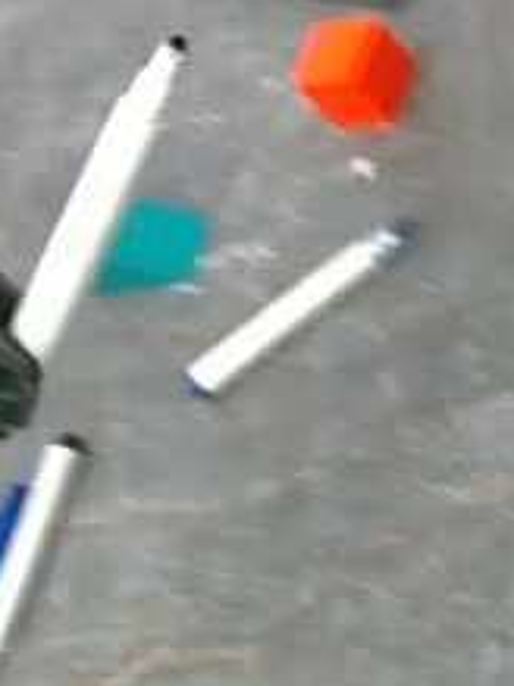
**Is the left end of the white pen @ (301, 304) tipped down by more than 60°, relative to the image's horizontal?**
No.

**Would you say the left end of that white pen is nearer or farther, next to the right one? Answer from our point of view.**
Farther.

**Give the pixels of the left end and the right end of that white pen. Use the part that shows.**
(188, 388) and (413, 221)

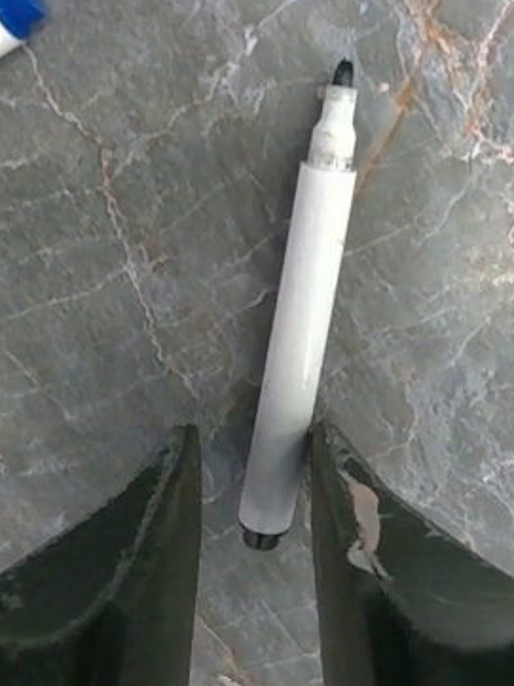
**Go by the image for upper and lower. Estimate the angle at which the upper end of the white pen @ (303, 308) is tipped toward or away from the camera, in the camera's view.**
Toward by 20°.

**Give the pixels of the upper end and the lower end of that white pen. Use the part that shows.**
(347, 61) and (260, 549)

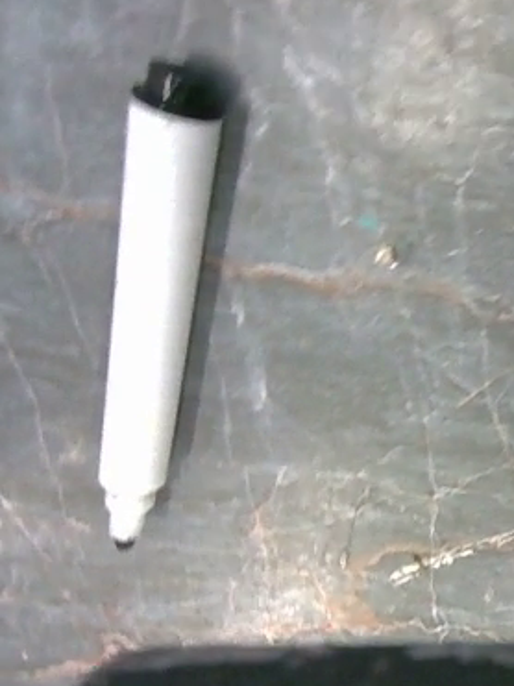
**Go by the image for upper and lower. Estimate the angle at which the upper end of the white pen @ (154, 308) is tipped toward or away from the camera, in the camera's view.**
Toward by 32°.

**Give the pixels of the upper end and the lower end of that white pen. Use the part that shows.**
(183, 67) and (125, 548)

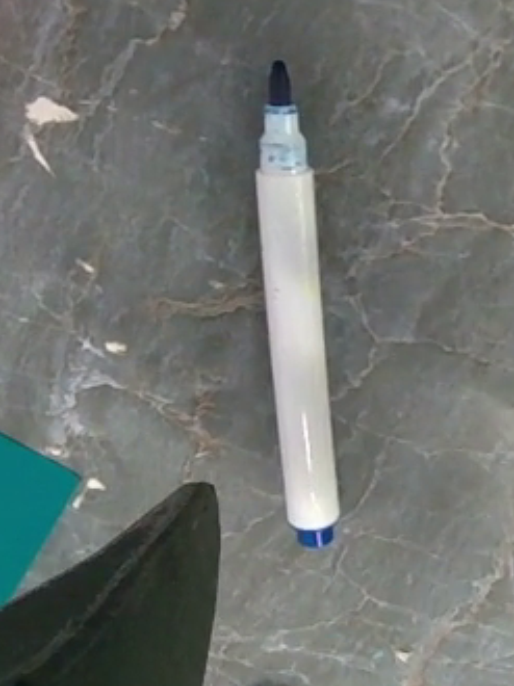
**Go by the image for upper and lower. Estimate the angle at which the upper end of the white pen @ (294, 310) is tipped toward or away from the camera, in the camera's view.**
Toward by 22°.

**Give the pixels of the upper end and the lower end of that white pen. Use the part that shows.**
(277, 61) and (312, 548)

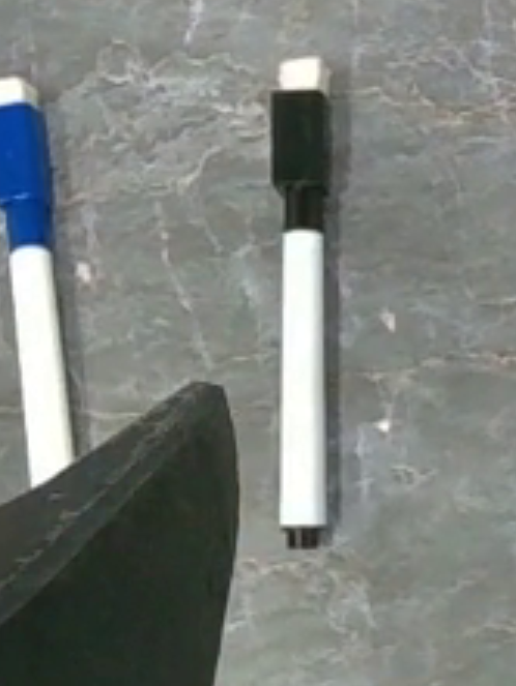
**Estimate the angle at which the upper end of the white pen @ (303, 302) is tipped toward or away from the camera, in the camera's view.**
Away by 9°.

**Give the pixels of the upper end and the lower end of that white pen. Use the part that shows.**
(303, 60) and (304, 548)

